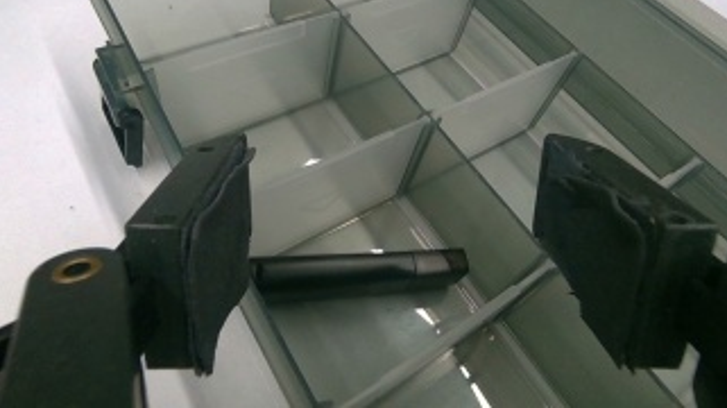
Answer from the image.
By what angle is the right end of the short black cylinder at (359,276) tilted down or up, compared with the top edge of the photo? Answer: Up by 4 deg.
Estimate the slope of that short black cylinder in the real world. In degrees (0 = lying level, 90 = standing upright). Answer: 3 deg.
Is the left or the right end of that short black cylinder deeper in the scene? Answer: The right end.
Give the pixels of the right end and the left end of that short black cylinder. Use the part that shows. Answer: (467,267) and (250,283)
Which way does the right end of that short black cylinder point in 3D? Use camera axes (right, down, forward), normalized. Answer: [0.96, -0.04, 0.27]
